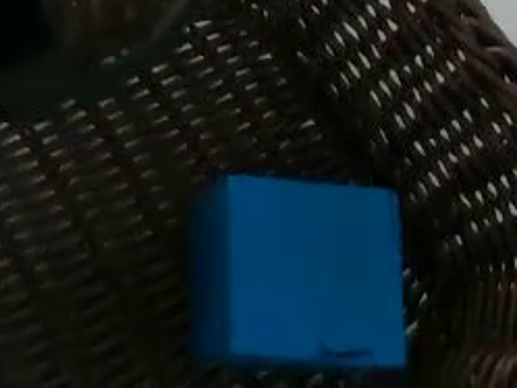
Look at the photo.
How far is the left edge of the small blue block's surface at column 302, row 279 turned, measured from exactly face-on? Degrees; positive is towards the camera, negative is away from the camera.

14

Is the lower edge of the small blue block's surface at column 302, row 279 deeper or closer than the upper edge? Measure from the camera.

closer

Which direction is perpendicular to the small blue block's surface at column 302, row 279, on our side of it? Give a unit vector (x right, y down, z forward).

(0.21, -0.26, -0.94)

